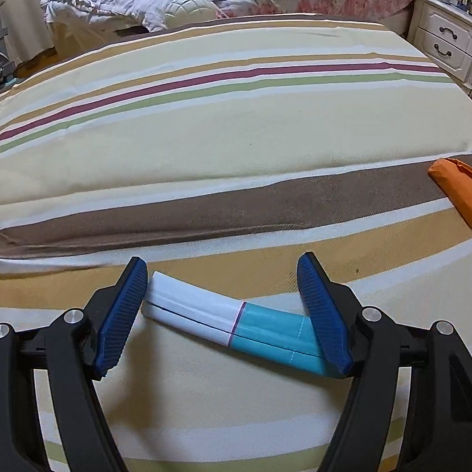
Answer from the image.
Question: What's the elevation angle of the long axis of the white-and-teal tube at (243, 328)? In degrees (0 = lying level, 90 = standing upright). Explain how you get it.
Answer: Ends: left (147, 287); right (343, 358)
Axis, right to left (right, down, forward): (-0.92, -0.28, 0.28)
Up: (-0.04, -0.43, -0.90)
Result: 6 degrees

